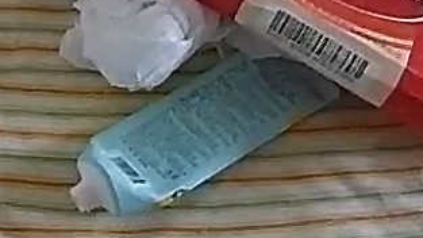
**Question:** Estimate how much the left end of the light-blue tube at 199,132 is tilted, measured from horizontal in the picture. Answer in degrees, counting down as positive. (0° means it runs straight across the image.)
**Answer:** 28

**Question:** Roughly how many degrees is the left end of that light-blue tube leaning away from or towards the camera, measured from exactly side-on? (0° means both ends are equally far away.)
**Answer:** towards by 28°

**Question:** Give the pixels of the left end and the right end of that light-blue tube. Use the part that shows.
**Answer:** 71,197 and 325,62

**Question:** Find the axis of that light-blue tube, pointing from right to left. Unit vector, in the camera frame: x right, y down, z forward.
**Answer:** [-0.77, 0.42, -0.48]

